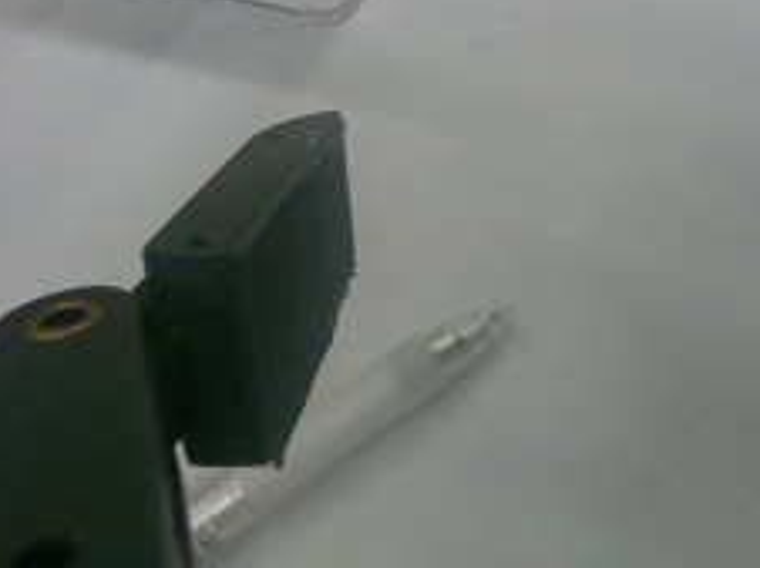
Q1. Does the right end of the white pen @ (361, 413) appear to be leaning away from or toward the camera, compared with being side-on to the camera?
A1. toward the camera

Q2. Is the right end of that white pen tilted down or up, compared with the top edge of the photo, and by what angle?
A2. 36 deg up

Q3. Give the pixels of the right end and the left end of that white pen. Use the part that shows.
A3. (506, 306) and (189, 540)

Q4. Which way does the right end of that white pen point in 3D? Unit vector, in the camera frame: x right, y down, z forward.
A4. [0.81, -0.58, -0.07]

